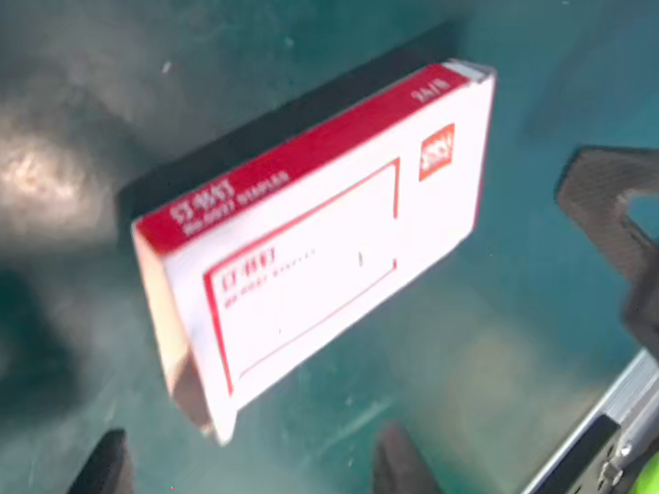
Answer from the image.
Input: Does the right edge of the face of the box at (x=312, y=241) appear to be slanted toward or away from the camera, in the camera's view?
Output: away
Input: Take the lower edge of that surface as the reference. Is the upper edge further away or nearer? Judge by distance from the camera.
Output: nearer
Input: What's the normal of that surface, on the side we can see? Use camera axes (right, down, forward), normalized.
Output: [0.65, 0.49, -0.57]
